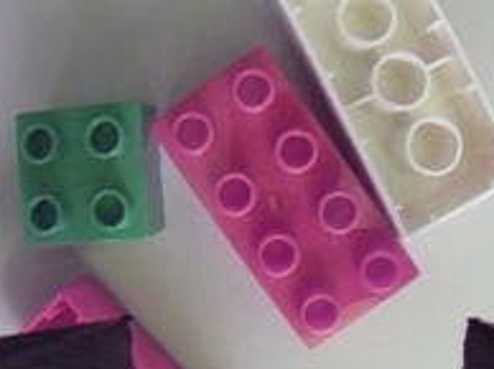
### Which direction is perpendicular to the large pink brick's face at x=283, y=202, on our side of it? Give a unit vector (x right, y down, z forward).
x=-0.05, y=0.03, z=-1.00

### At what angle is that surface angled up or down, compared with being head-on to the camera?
3 degrees down

